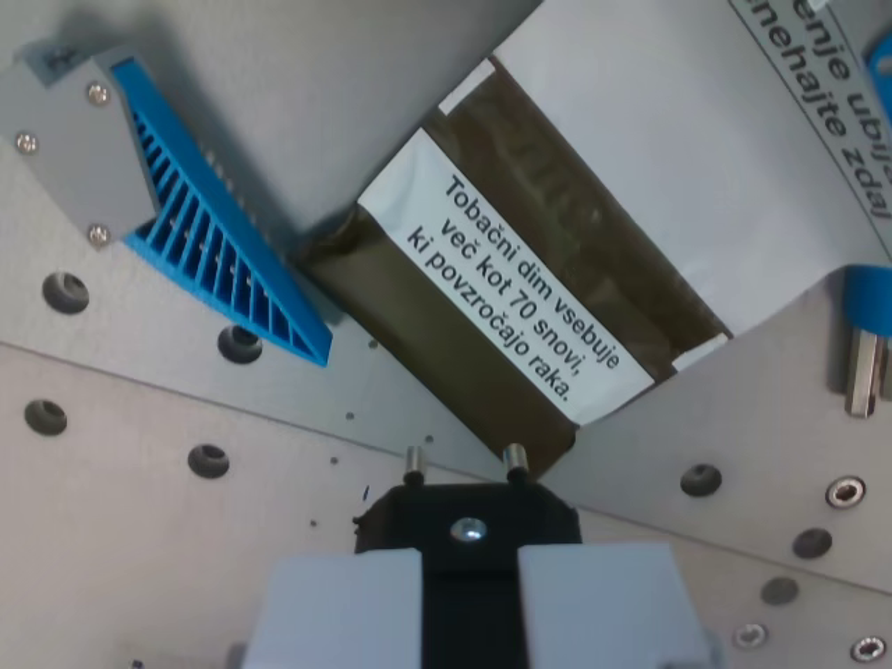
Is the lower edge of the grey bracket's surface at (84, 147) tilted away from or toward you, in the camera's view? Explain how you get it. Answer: Normal (right, down, forward): x=0.03, y=0.42, z=-0.91
Result: Away from me.
